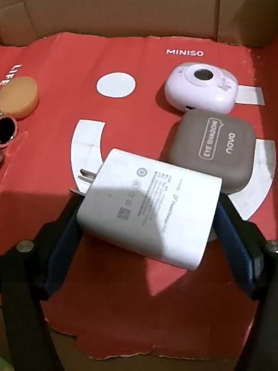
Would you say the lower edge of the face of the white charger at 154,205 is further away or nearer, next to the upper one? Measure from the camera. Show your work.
Normal (right, down, forward): (-0.09, -0.45, -0.89)
Result: Nearer
